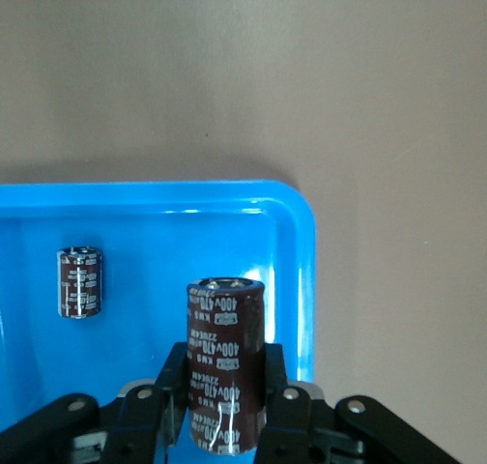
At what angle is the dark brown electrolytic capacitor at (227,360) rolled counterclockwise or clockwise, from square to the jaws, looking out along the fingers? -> 0 degrees
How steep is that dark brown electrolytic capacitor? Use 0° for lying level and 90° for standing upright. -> 9 degrees
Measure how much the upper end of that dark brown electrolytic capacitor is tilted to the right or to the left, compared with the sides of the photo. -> 1 degree to the left
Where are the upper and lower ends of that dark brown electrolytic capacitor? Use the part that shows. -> (225,277) and (228,455)
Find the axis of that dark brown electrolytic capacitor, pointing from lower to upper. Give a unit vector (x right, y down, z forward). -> (-0.01, -1.00, -0.01)
